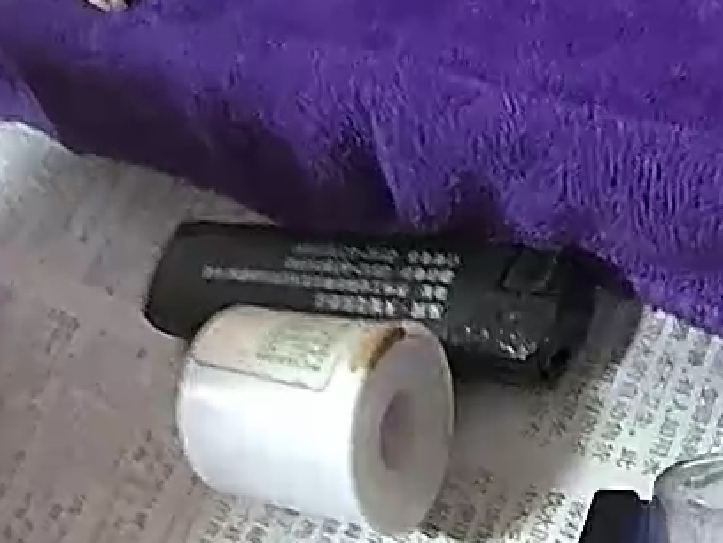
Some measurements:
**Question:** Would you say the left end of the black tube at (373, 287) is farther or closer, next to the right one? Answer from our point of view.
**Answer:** farther

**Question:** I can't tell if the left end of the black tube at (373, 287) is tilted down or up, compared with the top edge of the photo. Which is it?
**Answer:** up

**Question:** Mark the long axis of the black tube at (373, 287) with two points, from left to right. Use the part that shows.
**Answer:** (150, 250) and (599, 321)

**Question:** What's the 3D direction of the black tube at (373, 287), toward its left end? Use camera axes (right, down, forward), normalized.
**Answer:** [-0.83, -0.12, 0.54]

